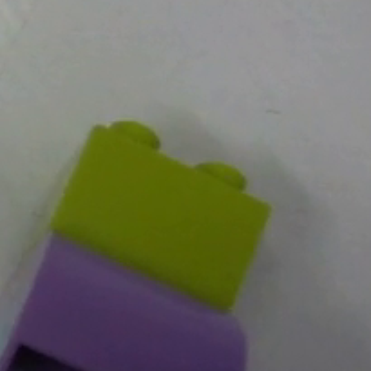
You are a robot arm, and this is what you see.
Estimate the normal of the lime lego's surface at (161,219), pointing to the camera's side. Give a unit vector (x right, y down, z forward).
(0.11, -0.26, -0.96)
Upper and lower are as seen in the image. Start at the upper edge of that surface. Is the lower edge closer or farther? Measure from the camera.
Closer
